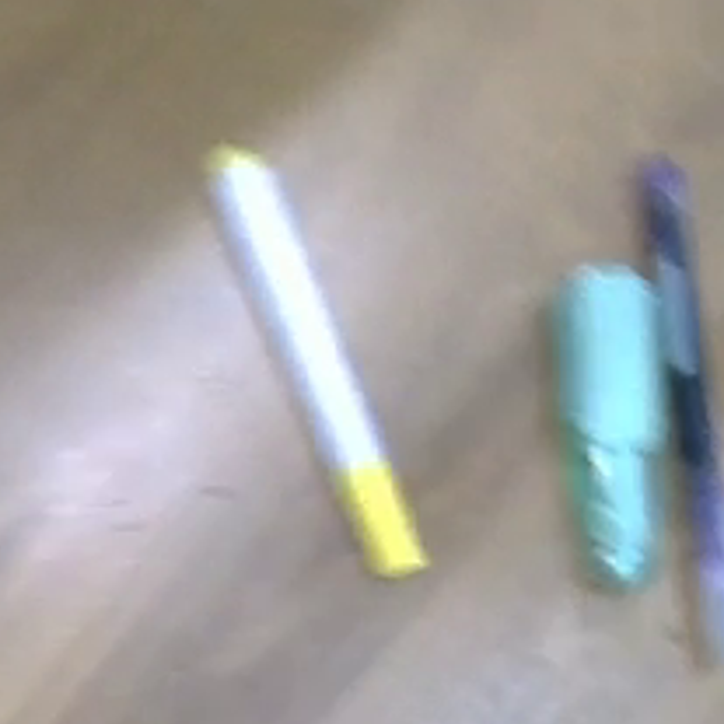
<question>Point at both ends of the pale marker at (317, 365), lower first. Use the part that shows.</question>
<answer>(403, 577) and (227, 145)</answer>
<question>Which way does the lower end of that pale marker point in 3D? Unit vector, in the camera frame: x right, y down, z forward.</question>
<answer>(0.39, 0.90, -0.18)</answer>
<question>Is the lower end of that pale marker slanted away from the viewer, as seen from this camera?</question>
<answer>no</answer>
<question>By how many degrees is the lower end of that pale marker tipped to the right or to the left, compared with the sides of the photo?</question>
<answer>to the right by 22°</answer>
